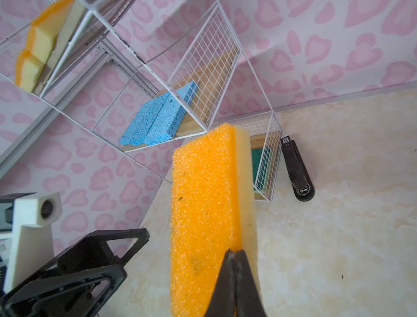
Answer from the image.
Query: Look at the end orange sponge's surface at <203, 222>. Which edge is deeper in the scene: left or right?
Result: the left edge
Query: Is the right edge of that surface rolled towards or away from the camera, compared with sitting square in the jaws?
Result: towards the camera
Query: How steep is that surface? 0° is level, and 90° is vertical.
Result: 23 degrees
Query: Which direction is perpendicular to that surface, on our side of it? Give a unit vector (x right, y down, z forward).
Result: (-0.77, -0.16, -0.62)
